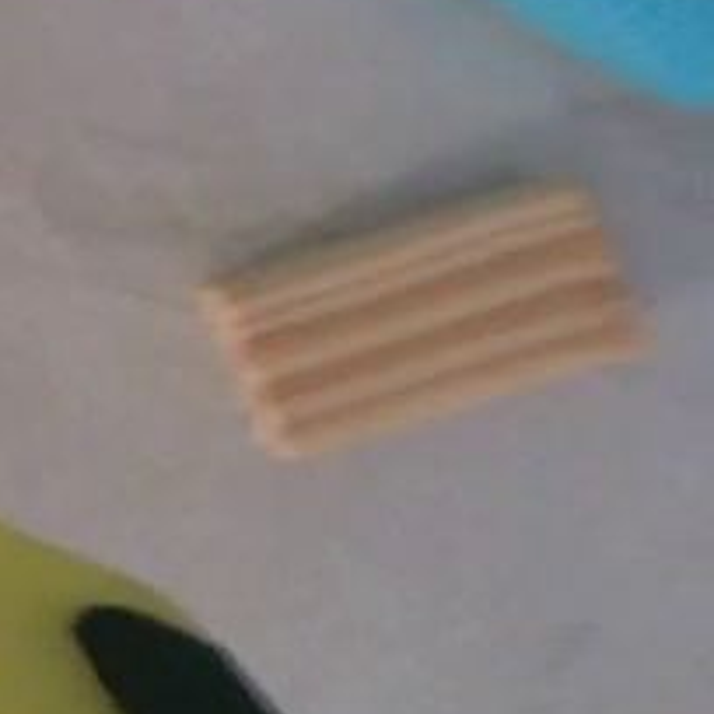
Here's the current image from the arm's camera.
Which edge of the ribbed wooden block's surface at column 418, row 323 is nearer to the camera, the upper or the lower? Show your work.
Normal (right, down, forward): [0.35, 0.18, -0.92]
Result: the upper edge
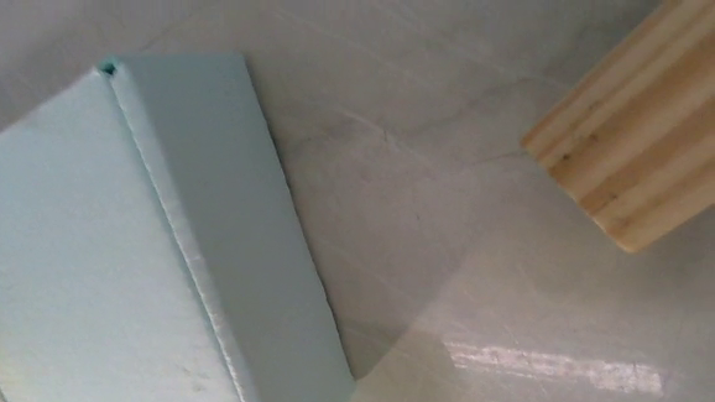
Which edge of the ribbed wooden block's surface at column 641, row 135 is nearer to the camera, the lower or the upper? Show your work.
Normal (right, down, forward): [-0.45, 0.26, -0.85]
Result: the upper edge
